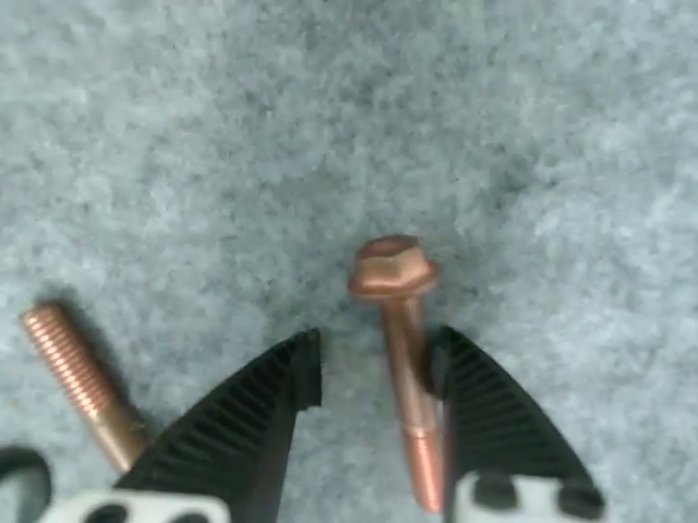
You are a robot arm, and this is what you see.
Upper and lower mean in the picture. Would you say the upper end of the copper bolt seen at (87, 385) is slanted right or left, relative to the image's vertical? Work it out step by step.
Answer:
Ends: upper (38, 305); lower (135, 464)
Result: Left.
